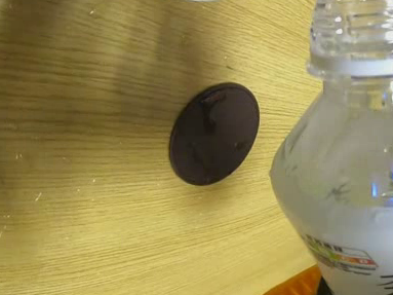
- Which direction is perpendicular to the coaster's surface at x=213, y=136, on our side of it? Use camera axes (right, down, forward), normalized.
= x=0.62, y=0.41, z=-0.67
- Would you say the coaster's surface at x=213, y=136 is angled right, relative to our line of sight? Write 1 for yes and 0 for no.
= 1
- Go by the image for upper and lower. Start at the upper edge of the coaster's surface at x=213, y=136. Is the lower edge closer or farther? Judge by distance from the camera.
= Farther
